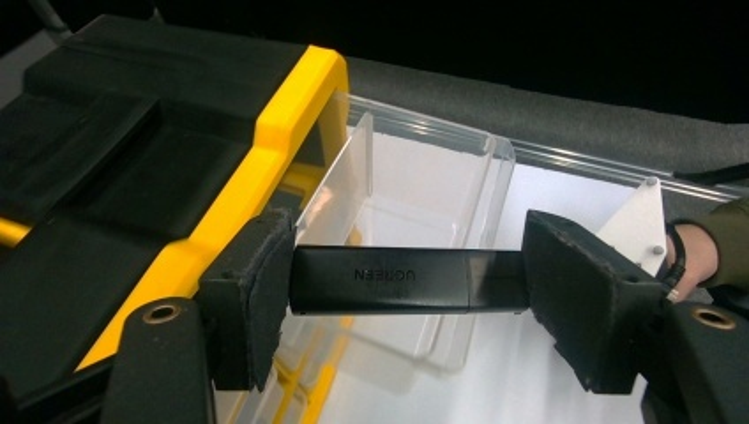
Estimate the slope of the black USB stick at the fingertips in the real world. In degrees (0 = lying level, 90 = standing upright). 1 deg
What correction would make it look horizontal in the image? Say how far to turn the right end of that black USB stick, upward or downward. 0 deg
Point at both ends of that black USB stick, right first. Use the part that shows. (525,280) and (290,282)
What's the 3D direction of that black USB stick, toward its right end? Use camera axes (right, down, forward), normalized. [1.00, -0.01, -0.01]
